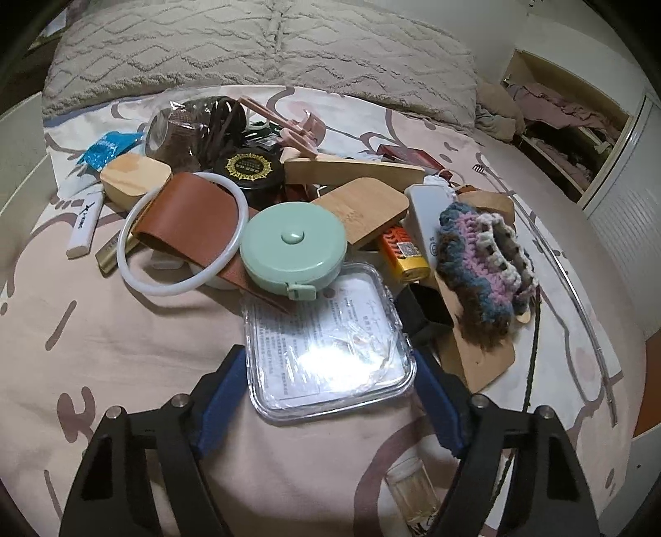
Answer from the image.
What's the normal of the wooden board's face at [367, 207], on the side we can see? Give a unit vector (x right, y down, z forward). (-0.02, -0.57, -0.82)
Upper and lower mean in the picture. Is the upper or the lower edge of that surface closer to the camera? the lower edge
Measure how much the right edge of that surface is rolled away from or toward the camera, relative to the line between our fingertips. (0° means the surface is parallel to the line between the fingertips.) toward the camera by 3°
